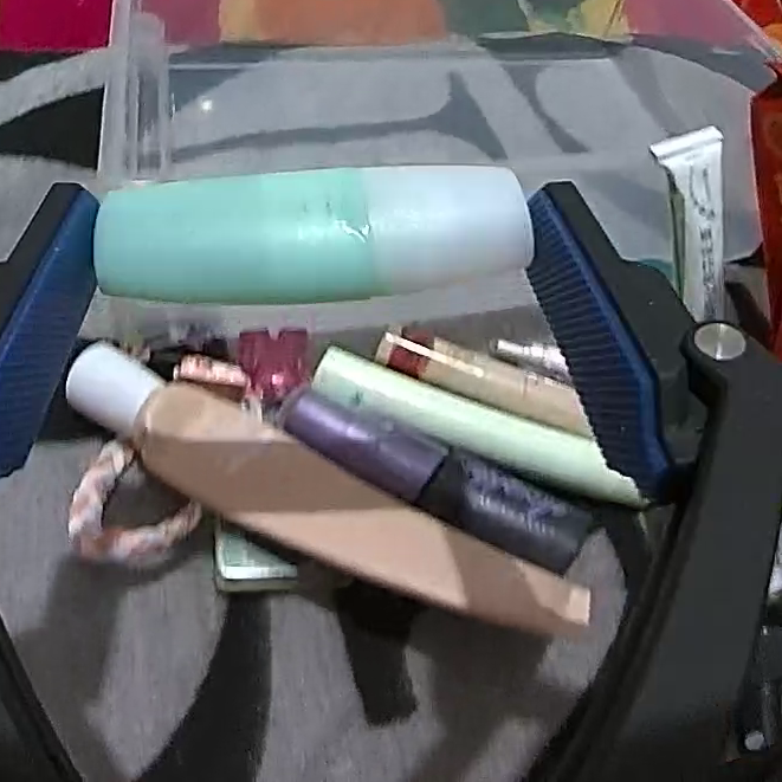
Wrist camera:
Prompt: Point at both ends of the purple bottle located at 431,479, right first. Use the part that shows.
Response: 583,545 and 285,399

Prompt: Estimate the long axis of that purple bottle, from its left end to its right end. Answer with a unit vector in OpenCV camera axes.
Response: [0.86, 0.46, -0.23]

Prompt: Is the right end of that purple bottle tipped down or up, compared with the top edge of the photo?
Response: Down

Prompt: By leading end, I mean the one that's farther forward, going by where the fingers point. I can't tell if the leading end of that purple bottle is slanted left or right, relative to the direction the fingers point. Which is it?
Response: Left

